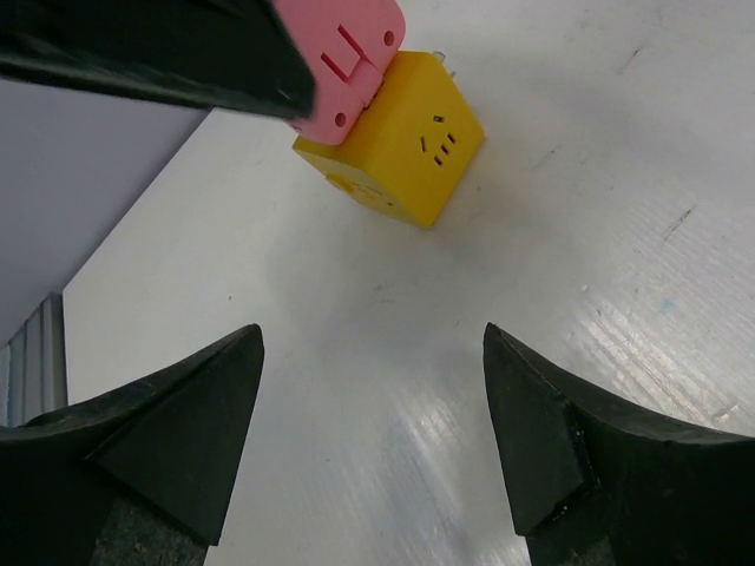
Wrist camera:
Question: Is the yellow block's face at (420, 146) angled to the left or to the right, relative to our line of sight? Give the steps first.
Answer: Normal (right, down, forward): x=0.66, y=0.37, z=-0.66
Result: Right

